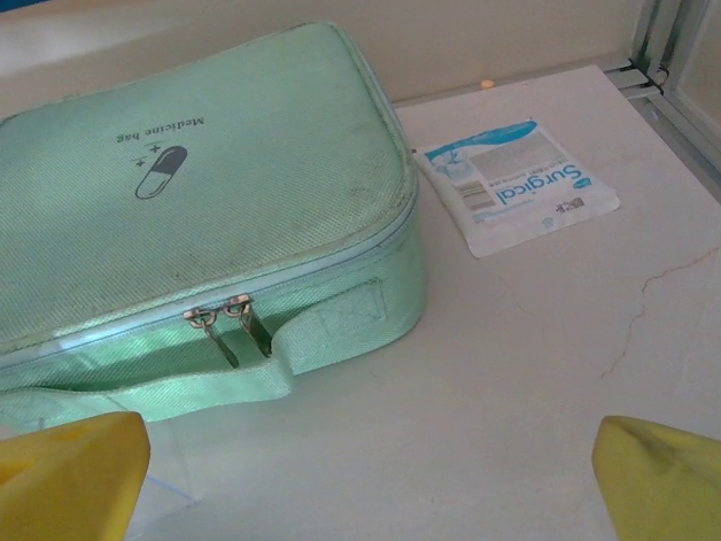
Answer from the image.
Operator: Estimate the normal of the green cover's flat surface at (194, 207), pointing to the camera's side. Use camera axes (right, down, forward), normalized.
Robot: x=-0.21, y=-0.60, z=-0.77
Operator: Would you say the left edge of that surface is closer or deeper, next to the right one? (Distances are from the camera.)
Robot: deeper
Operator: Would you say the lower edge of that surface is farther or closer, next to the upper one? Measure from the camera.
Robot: closer
